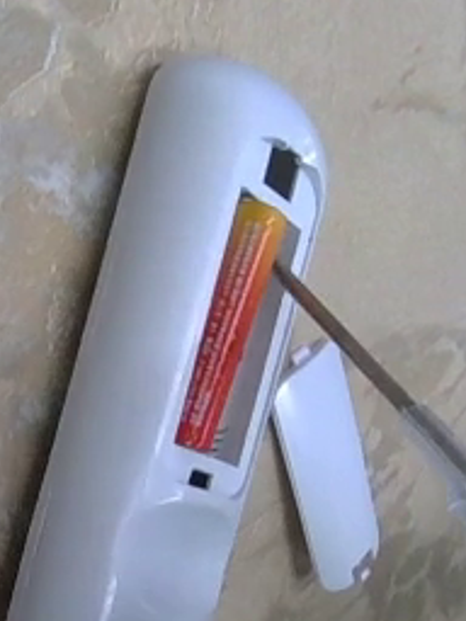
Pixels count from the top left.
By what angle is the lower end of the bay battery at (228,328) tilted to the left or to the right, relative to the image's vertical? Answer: 17° to the left
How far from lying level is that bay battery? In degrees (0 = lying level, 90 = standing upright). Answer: 0°
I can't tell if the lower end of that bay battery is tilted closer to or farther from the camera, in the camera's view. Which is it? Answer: Closer to the camera
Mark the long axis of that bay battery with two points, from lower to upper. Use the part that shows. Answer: (191,448) and (267,201)
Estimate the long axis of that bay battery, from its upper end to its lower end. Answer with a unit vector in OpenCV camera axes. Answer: [-0.26, 0.94, -0.22]
